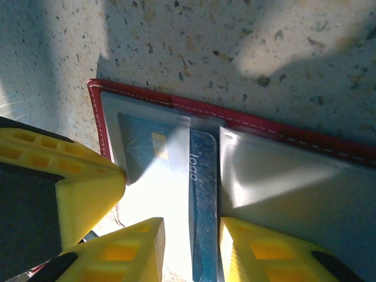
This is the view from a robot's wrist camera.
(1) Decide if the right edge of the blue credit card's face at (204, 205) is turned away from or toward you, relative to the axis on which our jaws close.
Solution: Toward
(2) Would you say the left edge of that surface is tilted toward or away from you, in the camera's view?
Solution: Away
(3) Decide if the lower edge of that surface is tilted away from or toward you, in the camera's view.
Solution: Away
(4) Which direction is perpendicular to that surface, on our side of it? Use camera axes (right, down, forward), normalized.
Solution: x=-0.56, y=0.35, z=-0.75
